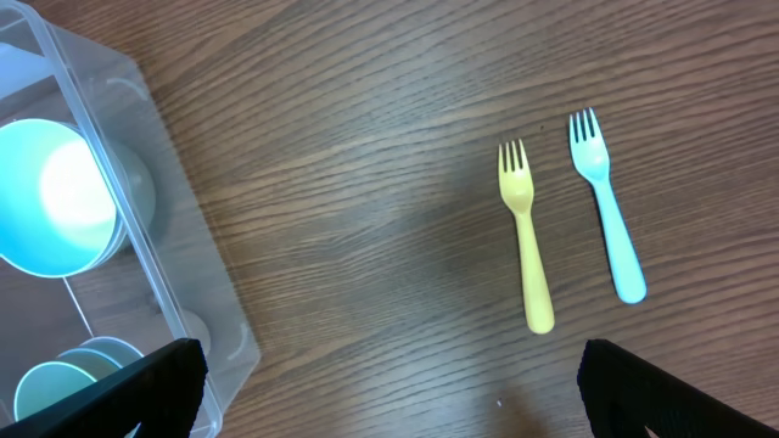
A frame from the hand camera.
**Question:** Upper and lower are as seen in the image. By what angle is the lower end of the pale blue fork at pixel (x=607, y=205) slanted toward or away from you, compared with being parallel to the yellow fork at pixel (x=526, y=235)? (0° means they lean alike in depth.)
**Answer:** Away from me by 3°

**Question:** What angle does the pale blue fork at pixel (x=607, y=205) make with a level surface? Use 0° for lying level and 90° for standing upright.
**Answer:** 1°

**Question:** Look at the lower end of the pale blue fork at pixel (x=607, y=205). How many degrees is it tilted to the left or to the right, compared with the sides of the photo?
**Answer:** To the right by 18°

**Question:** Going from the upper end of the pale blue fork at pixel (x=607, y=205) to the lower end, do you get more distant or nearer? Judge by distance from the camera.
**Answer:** More distant

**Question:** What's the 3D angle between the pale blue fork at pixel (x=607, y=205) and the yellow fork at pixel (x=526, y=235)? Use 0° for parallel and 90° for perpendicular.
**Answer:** 8°

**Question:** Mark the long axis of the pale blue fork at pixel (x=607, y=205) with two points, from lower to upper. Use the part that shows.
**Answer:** (x=638, y=303) and (x=577, y=112)

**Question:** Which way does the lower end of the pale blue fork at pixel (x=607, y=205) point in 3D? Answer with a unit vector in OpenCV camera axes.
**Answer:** [0.35, 0.93, 0.10]

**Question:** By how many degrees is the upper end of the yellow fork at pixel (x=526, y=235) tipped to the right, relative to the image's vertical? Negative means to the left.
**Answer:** -10

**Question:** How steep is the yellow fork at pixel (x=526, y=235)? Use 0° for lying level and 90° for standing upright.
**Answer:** 1°

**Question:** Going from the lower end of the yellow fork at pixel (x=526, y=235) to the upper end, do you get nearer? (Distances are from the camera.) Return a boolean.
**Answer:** True

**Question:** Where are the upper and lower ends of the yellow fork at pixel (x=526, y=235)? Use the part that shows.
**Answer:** (x=508, y=142) and (x=543, y=333)

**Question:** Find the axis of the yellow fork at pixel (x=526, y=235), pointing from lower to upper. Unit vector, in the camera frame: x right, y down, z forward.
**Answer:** [-0.22, -0.97, -0.11]

